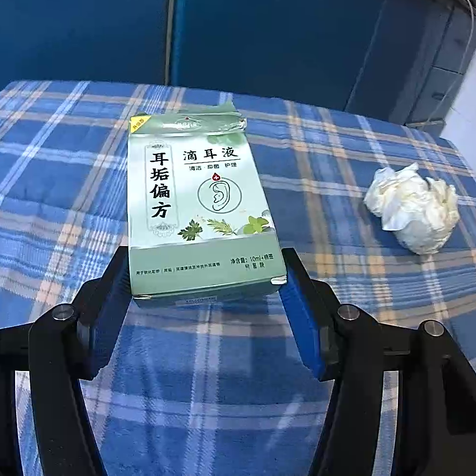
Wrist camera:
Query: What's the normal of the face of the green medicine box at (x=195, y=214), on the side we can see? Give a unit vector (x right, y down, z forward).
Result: x=0.13, y=-0.43, z=-0.89
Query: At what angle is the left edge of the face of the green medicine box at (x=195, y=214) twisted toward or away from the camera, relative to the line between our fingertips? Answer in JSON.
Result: {"direction": "toward", "degrees": 2}
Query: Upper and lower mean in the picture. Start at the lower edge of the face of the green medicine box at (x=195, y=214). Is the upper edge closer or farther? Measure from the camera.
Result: Farther.
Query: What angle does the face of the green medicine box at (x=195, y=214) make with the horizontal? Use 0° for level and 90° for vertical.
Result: 9 degrees.
